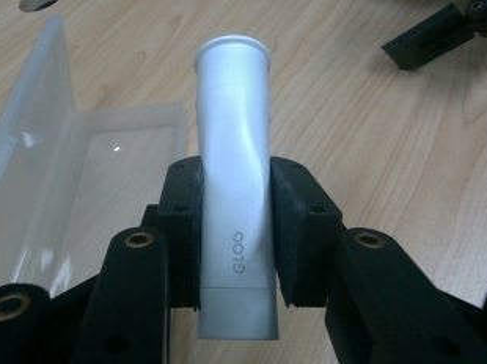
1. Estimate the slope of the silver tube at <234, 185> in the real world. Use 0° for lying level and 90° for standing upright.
14 deg
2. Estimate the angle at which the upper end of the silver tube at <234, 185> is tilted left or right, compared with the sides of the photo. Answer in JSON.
{"direction": "left", "degrees": 2}
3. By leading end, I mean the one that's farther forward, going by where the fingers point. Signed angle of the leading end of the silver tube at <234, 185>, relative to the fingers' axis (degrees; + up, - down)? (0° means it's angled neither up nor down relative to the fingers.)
54
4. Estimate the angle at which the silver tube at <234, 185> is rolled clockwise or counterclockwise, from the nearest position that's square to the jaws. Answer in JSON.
{"direction": "none", "degrees": 0}
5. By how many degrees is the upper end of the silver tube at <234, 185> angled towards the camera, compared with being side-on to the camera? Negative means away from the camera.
-20
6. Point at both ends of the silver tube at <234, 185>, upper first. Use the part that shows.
<230, 35> and <238, 338>
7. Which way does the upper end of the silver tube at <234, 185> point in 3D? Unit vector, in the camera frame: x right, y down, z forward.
[-0.03, -0.96, 0.29]
